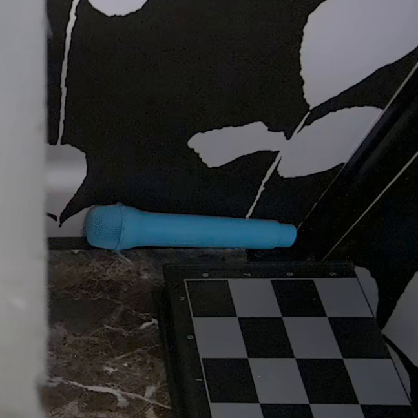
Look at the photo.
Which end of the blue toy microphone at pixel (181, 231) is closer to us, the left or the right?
Left.
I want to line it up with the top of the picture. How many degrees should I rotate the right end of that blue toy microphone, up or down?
Turn it 3° up.
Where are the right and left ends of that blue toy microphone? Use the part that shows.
(295, 236) and (85, 227)
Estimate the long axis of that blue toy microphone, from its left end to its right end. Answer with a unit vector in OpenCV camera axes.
[0.88, 0.09, 0.48]
